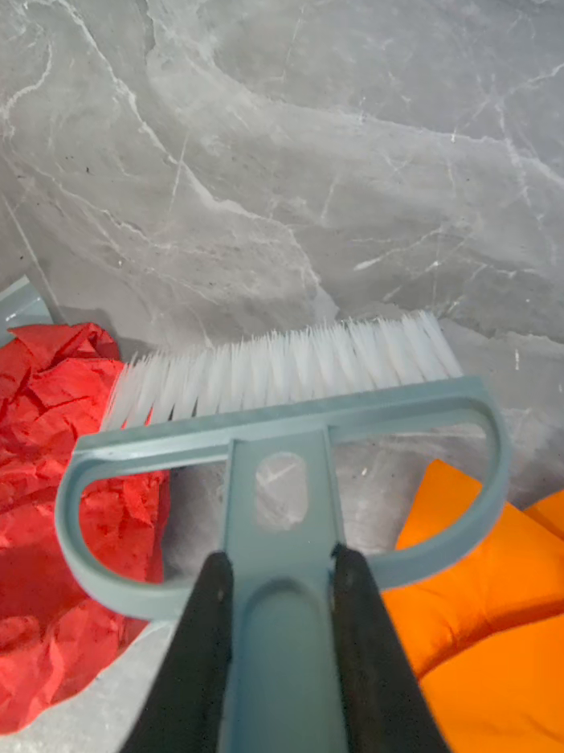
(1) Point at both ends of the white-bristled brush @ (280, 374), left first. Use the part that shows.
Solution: (99, 397) and (458, 350)
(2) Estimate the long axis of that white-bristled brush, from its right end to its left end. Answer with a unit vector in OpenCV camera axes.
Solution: [-0.99, 0.12, 0.01]
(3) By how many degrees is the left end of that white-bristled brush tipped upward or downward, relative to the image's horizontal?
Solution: 7 degrees down
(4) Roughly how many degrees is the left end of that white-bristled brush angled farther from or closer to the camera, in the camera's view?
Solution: 1 degree farther
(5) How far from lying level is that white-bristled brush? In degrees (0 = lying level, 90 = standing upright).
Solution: 3 degrees
